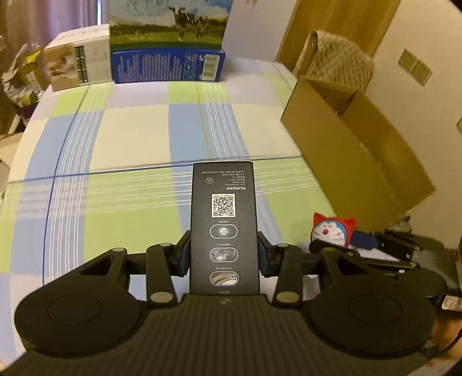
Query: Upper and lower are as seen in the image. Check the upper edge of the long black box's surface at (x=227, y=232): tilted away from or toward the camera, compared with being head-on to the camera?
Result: Away.
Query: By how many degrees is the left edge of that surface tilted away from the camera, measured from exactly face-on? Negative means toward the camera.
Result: -1
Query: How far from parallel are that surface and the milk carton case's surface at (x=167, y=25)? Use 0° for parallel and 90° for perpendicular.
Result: 84°.
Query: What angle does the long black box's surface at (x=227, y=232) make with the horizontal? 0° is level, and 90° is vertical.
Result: 14°.
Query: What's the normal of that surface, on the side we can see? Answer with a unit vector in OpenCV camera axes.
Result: (0.03, -0.41, -0.91)
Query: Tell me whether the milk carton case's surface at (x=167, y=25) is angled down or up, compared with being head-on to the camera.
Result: Down.
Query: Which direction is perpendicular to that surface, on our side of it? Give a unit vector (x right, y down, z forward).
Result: (0.24, 0.84, -0.49)
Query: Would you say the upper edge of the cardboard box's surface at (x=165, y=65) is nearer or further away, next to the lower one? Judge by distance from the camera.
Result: Nearer.
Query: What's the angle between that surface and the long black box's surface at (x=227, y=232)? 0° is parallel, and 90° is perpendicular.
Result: 83°.
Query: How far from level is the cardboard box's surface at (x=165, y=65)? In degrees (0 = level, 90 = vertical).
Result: 88°.
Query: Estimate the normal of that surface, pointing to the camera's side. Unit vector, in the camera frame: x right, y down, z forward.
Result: (0.23, 0.83, -0.51)
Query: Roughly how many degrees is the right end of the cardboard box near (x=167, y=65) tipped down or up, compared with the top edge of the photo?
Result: 2° up.
